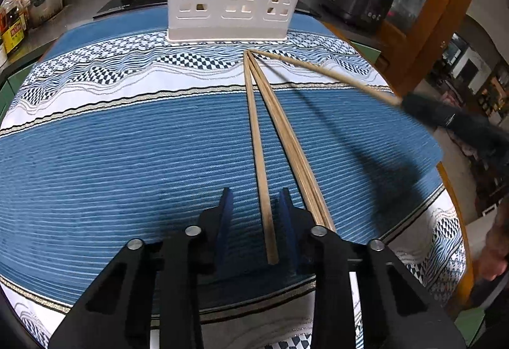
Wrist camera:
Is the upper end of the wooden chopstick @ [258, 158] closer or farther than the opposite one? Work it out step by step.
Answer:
Ends: upper [244, 51]; lower [273, 264]
Axis, lower to upper (right, down, forward): [-0.11, -0.91, 0.40]
Result: farther
